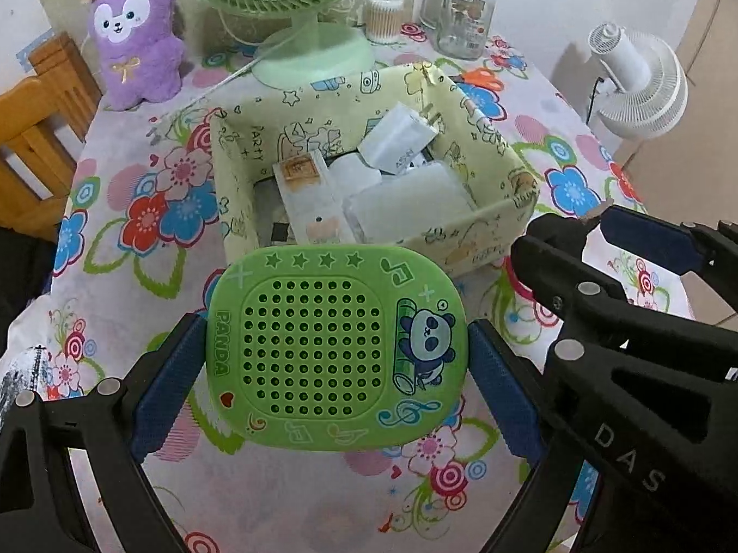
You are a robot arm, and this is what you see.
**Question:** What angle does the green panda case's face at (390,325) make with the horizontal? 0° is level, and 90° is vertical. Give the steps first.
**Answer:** Normal (right, down, forward): x=0.08, y=-0.22, z=-0.97
Up: x=0.06, y=-0.38, z=-0.92
Result: 10 deg

